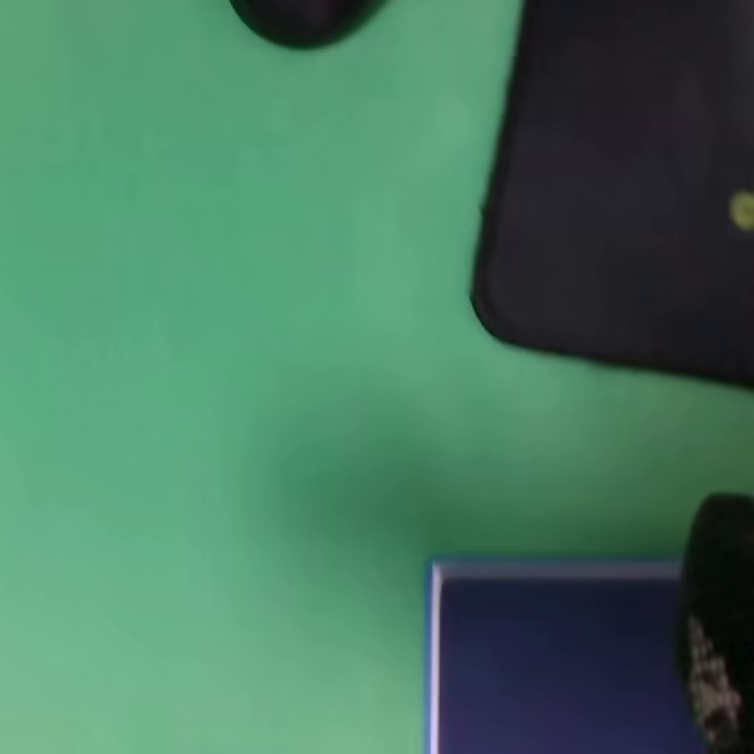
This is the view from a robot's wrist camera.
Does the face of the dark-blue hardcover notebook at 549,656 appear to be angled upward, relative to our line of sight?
no

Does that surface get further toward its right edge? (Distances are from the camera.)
yes

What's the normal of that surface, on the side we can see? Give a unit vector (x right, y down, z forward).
[0.17, 0.21, -0.96]

